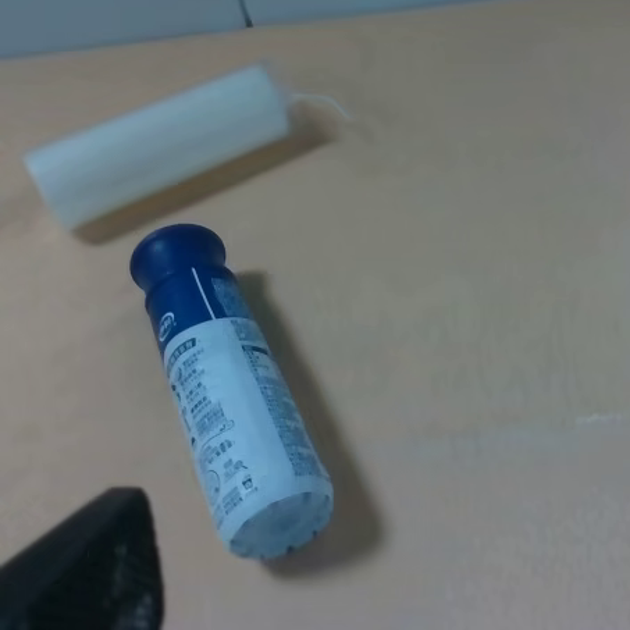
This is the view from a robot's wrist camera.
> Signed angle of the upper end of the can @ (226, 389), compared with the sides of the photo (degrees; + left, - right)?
21
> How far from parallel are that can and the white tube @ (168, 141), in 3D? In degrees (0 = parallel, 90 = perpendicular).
85°
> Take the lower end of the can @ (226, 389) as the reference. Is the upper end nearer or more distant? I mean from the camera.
more distant
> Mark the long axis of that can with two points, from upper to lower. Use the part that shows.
(165, 227) and (287, 552)
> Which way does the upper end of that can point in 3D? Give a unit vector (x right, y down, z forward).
x=-0.34, y=-0.69, z=0.64
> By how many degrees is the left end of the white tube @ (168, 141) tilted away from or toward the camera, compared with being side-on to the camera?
3° toward the camera
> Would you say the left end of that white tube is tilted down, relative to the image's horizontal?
yes
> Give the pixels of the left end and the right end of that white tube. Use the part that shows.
(41, 193) and (286, 92)
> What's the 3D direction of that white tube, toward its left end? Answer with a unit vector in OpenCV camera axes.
x=-0.89, y=0.45, z=-0.11
